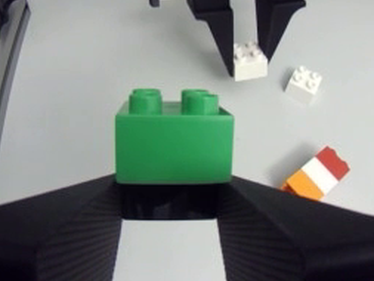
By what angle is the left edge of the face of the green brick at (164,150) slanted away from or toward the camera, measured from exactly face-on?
2° toward the camera
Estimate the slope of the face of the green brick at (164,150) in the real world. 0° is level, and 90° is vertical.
40°
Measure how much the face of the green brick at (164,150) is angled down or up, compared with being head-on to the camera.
10° down
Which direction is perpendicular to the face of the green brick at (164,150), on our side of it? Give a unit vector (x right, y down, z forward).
(0.11, 0.14, -0.98)
